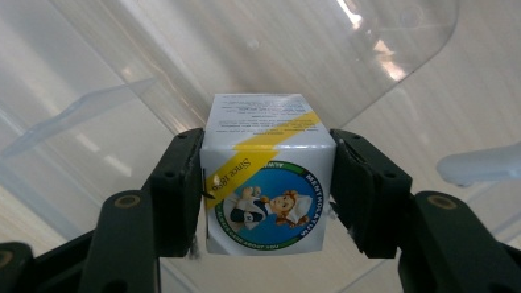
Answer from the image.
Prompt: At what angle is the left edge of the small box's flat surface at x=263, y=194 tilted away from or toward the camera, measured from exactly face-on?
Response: Toward the camera by 7°

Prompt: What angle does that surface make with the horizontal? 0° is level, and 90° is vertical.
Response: 0°

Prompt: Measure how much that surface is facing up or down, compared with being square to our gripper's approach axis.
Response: Up by 2°

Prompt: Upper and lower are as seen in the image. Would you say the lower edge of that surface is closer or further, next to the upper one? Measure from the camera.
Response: Further

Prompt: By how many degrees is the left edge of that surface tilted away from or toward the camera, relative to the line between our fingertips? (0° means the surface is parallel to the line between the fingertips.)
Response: Toward the camera by 2°

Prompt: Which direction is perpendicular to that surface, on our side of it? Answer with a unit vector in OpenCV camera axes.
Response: (0.10, 0.32, -0.94)

